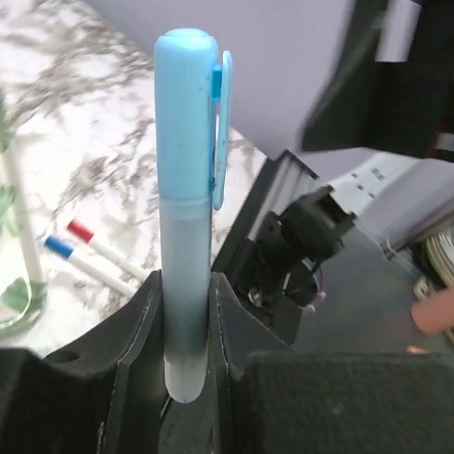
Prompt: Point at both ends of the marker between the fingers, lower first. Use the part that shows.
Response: (184,402) and (195,29)

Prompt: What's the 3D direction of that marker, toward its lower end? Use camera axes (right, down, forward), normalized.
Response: x=-0.07, y=0.89, z=0.46

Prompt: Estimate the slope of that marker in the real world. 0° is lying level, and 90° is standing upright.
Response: 53°.

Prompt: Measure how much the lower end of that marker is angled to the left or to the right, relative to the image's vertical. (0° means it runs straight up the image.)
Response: 2° to the left.

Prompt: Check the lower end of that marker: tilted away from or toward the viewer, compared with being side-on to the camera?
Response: Away from the viewer.

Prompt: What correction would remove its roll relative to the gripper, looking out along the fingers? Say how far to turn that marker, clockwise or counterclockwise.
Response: Turn it 3° counterclockwise.

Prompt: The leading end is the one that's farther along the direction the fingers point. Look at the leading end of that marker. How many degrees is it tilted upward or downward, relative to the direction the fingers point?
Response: 68° upward.

